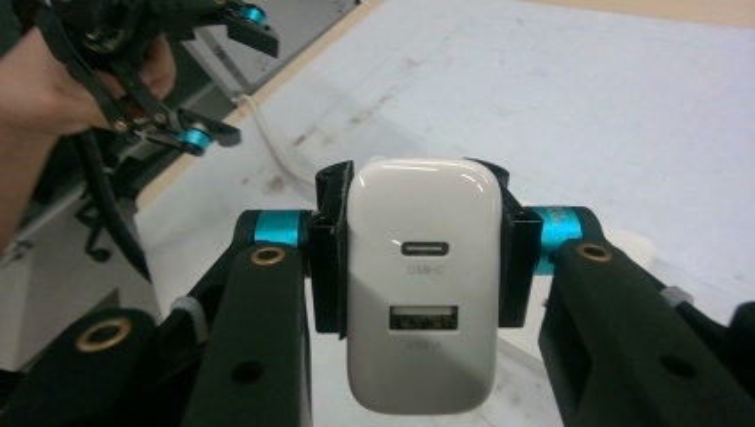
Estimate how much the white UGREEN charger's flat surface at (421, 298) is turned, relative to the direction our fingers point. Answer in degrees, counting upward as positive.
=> 13
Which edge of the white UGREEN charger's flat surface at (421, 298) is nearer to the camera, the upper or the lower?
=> Upper
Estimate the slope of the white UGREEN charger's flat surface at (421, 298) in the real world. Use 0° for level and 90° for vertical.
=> 46 degrees
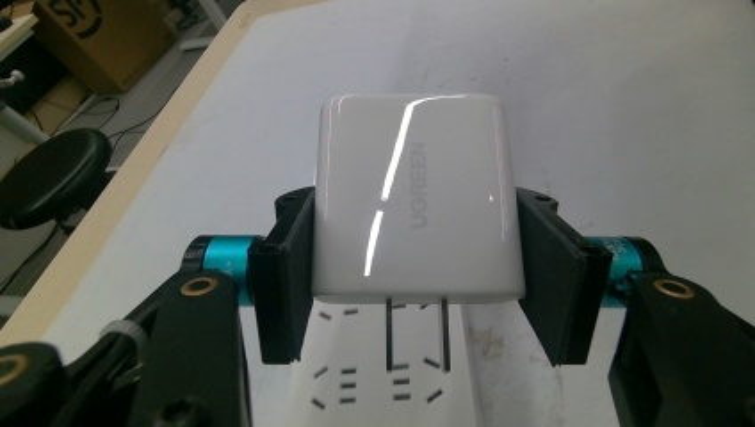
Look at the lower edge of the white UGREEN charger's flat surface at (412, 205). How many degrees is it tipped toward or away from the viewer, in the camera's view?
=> Toward by 17 degrees
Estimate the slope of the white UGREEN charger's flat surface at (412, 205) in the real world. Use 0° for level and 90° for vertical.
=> 24 degrees
